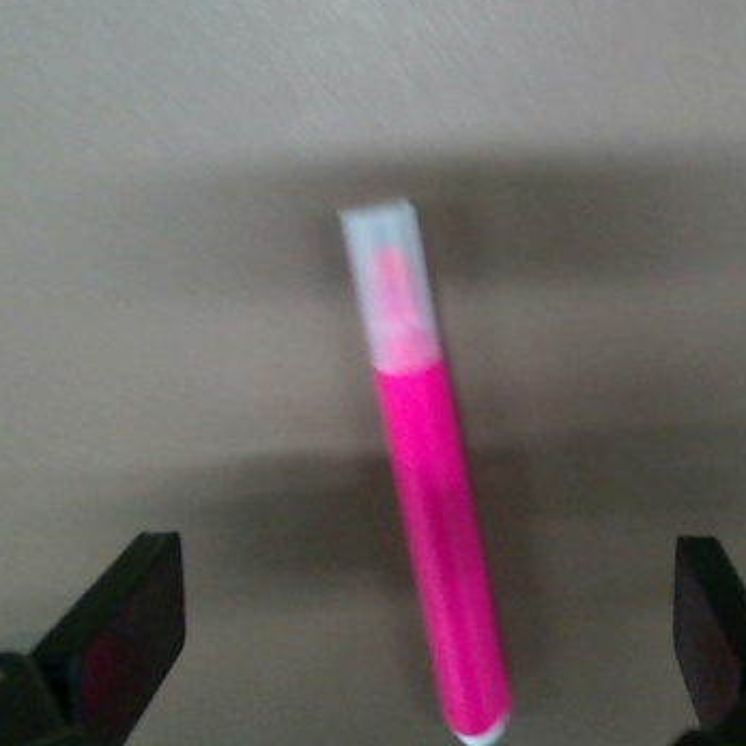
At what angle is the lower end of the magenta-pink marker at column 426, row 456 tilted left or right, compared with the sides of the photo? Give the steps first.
Ends: lower column 488, row 745; upper column 373, row 204
Result: Right by 12 degrees

